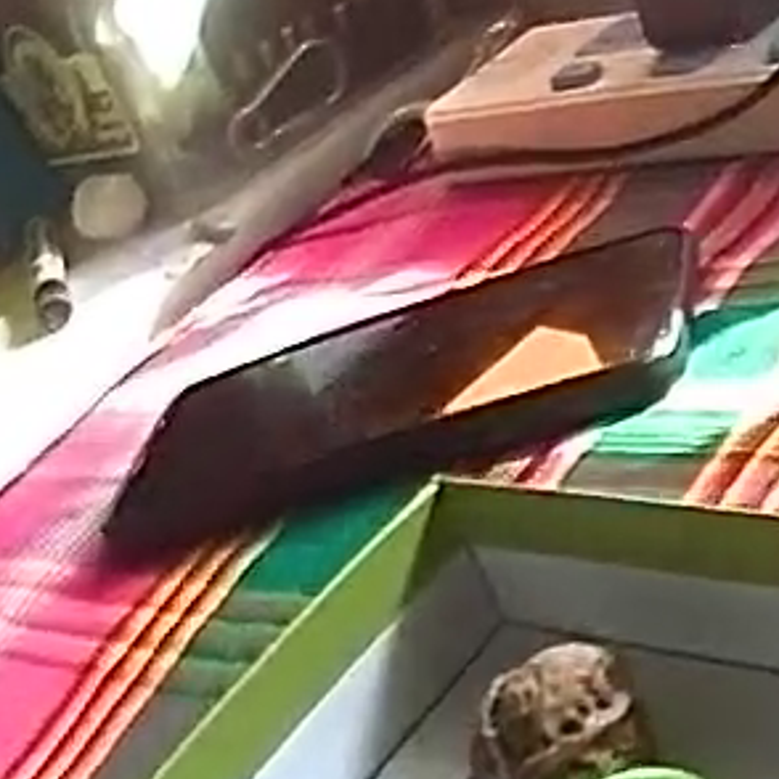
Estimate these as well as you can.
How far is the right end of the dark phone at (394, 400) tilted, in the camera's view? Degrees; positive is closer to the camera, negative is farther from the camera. 21
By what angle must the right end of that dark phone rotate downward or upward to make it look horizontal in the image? turn it down by 19°
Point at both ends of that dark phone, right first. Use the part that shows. (710, 298) and (87, 514)
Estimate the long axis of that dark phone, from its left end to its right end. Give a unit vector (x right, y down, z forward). (0.89, -0.28, -0.34)
